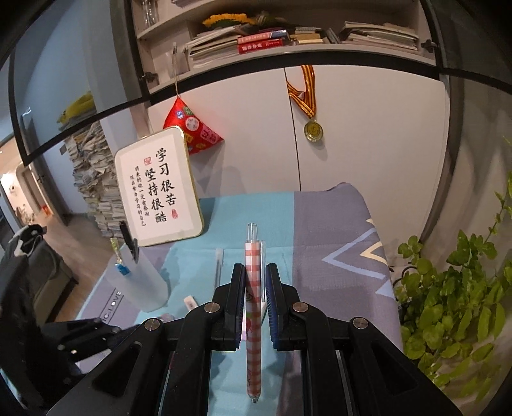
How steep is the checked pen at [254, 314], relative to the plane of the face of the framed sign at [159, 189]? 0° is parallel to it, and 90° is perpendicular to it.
22°
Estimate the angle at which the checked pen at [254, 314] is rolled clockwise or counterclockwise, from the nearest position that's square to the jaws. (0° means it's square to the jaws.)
1° clockwise
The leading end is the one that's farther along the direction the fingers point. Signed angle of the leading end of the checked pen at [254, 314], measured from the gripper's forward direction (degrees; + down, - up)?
-65
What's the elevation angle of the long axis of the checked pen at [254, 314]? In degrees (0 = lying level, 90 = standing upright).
41°
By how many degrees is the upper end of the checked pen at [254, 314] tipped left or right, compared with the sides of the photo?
1° right
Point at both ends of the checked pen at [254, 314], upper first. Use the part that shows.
[255, 223] and [253, 403]
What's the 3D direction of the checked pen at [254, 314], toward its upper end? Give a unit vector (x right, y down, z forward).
x=0.01, y=-0.97, z=0.23
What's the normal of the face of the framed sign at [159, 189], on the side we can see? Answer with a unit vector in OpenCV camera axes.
x=0.00, y=0.15, z=-0.99
